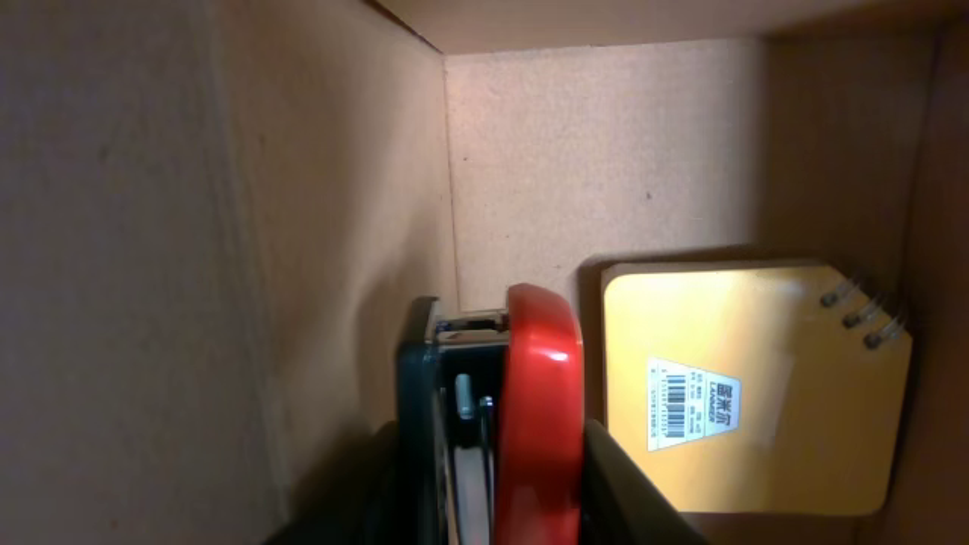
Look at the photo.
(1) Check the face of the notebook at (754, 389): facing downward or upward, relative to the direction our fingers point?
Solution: Upward.
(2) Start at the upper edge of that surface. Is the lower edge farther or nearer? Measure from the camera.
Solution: Farther.
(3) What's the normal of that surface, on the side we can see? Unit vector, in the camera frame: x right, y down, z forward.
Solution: x=-0.15, y=0.28, z=-0.95
